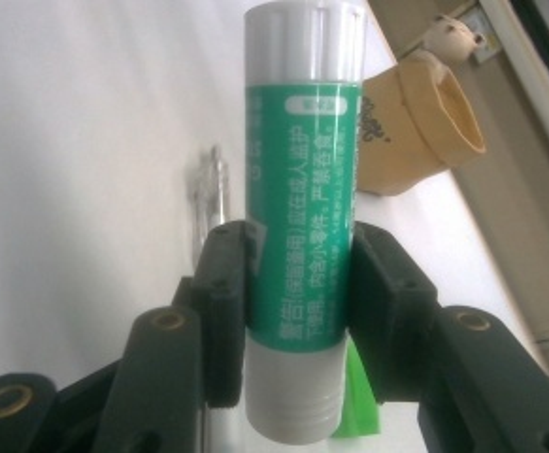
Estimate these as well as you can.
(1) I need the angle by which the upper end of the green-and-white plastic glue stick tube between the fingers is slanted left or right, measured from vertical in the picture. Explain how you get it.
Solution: Ends: upper (298, 1); lower (297, 443)
Result: 0°
